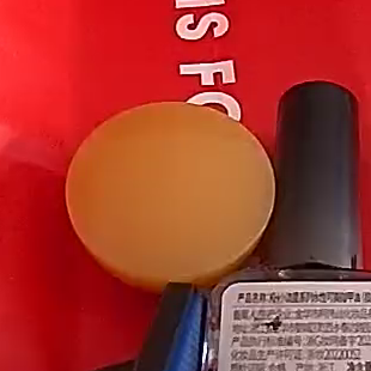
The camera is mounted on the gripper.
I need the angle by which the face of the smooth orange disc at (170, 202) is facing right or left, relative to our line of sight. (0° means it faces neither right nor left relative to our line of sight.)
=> Left by 2 deg.
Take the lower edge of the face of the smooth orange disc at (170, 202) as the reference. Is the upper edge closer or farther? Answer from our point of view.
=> Farther.
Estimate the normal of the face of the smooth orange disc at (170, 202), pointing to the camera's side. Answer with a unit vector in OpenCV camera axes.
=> [-0.02, -0.49, -0.87]
